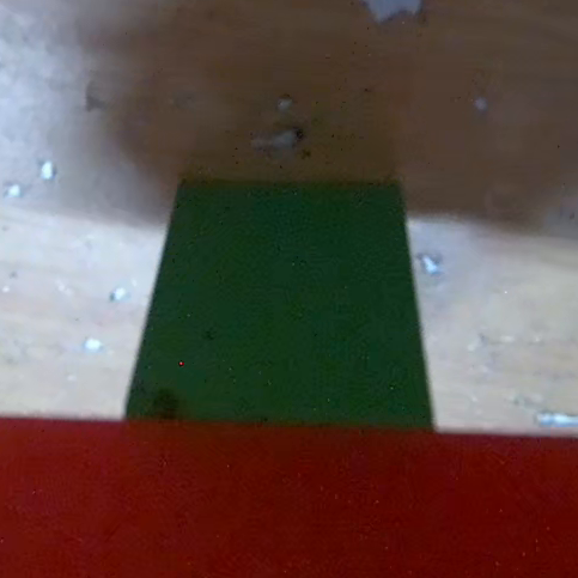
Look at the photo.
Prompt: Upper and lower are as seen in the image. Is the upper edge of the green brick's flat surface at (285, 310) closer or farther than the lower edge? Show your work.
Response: Normal (right, down, forward): [0.02, -0.69, -0.72]
Result: farther

